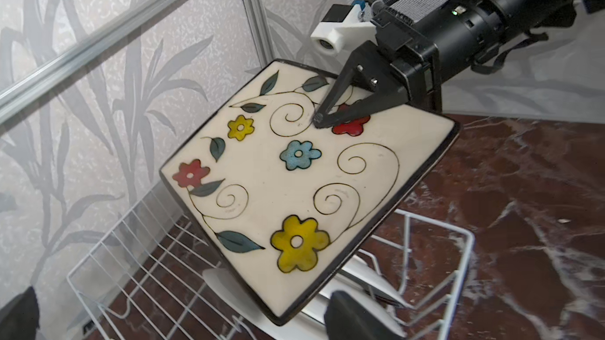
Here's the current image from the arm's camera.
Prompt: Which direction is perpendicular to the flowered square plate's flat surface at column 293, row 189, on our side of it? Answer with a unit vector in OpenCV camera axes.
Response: x=-0.19, y=-0.54, z=-0.82

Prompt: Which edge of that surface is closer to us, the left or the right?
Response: right

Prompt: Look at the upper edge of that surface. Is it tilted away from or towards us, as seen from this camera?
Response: away

